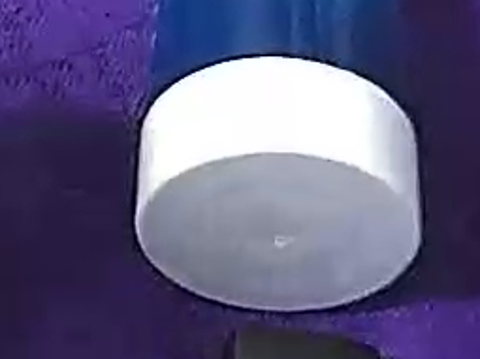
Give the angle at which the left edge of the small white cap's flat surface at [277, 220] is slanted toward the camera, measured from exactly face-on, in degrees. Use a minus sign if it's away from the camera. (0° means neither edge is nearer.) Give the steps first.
Normal (right, down, forward): [-0.05, 0.74, -0.67]
Result: -3
